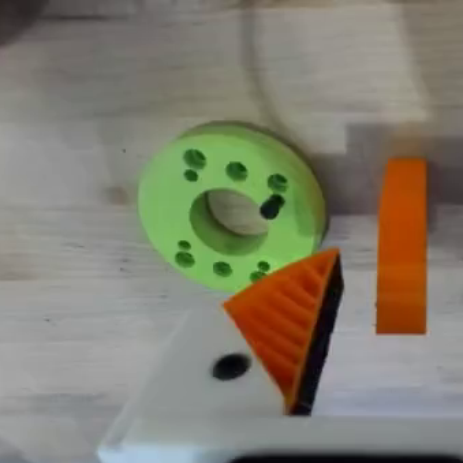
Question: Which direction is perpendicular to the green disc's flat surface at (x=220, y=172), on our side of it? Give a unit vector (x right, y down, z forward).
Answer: x=-0.32, y=0.48, z=-0.82

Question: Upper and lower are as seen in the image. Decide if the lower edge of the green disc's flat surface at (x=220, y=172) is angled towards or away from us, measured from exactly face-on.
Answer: Away from us

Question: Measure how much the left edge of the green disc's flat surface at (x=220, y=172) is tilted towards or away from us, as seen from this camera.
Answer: 22 degrees away from us

